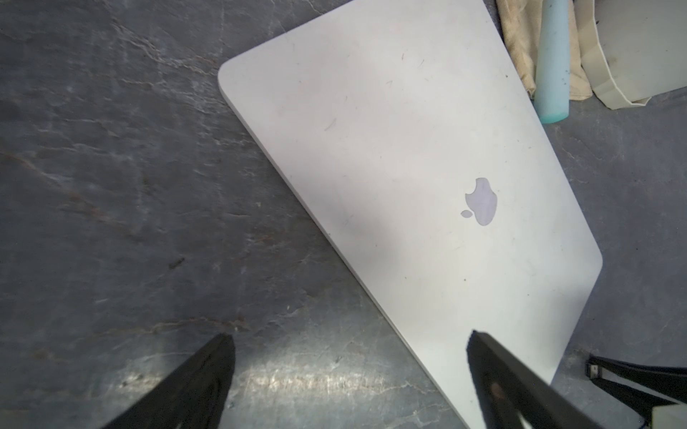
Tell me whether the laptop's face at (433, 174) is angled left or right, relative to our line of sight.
Right.
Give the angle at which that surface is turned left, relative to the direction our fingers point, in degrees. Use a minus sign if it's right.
-27
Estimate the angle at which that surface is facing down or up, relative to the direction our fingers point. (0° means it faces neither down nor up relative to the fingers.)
31° up.
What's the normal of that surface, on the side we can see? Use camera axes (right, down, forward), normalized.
[0.39, -0.06, -0.92]
